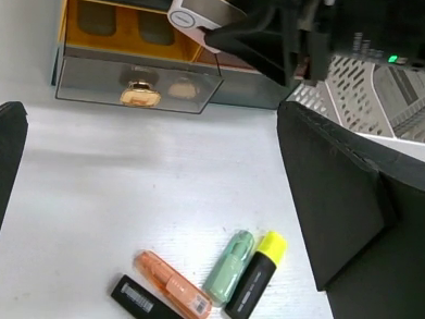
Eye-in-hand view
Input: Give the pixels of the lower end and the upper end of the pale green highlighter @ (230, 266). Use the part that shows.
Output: (211, 301) and (248, 231)
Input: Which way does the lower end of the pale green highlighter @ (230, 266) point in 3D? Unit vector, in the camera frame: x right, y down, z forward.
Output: x=-0.46, y=0.64, z=-0.61
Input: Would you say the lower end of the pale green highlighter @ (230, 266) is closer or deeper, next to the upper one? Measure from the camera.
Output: Closer
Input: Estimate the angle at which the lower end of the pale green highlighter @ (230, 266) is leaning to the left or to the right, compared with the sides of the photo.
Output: 27 degrees left
